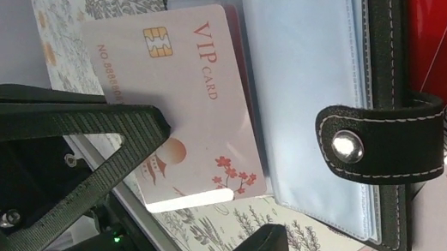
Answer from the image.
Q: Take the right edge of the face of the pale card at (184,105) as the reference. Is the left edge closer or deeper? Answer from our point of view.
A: deeper
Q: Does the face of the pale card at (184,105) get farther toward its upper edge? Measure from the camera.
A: no
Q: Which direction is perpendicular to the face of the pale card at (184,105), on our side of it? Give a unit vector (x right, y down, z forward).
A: x=-0.22, y=0.35, z=-0.91
